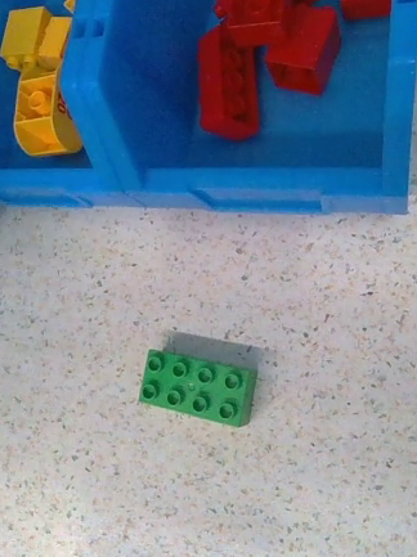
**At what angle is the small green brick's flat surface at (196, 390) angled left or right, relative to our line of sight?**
20° left

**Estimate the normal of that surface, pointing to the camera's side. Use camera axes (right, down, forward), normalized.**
[-0.33, -0.17, -0.93]

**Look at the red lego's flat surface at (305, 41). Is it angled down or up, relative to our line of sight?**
up

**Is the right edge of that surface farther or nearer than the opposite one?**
nearer

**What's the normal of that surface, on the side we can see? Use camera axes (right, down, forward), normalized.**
[-0.28, -0.15, -0.95]

